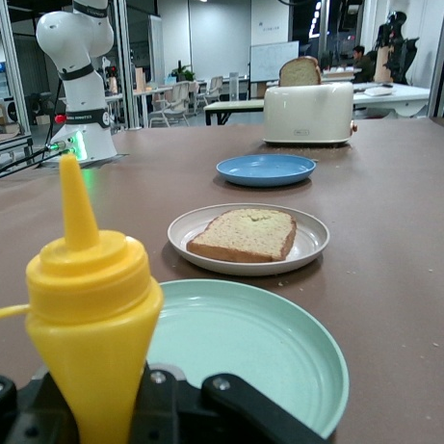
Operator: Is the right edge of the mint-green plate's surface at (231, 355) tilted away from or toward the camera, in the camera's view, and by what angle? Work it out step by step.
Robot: Normal (right, down, forward): x=-0.04, y=-0.92, z=-0.40
Result: 0°
